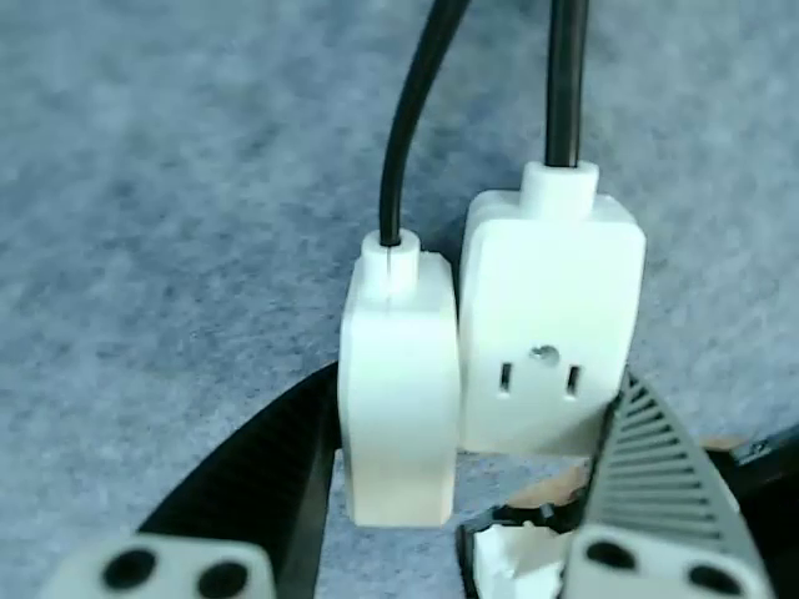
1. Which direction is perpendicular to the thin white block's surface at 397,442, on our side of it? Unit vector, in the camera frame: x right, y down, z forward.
x=-0.04, y=0.47, z=-0.88
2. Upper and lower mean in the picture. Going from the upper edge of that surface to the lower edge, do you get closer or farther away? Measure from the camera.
farther away
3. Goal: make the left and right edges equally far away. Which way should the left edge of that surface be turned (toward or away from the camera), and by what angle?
turn it toward the camera by 3 degrees
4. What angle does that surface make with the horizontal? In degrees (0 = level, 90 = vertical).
20 degrees
